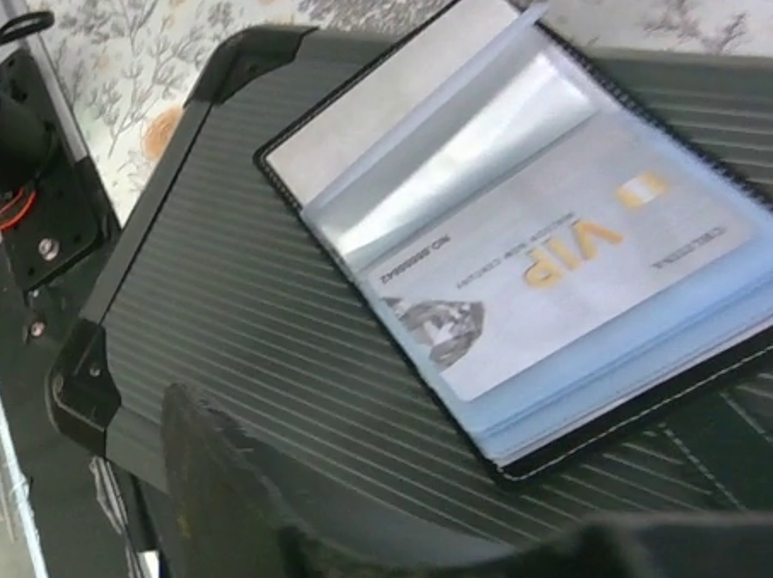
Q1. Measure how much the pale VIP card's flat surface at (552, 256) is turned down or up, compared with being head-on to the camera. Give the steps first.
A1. Normal (right, down, forward): x=-0.21, y=-0.34, z=-0.91
Result: 22° up

